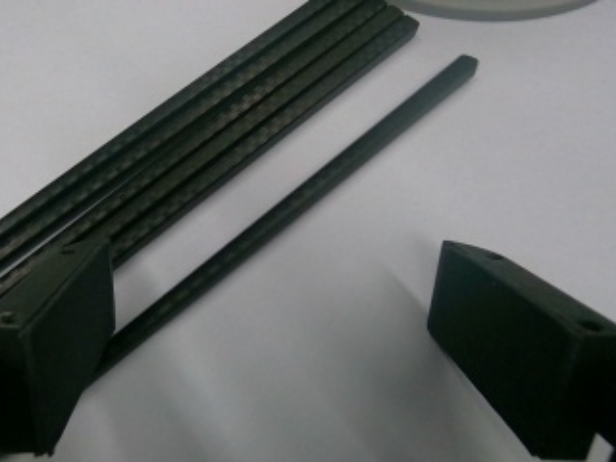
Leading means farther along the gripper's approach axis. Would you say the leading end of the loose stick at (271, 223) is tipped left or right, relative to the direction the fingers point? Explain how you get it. Ends: right (475, 59); left (85, 372)
Axis, left to right (right, down, forward): (0.70, -0.59, 0.40)
Fingers: (-0.18, -0.31, 0.93)
Result: Right.
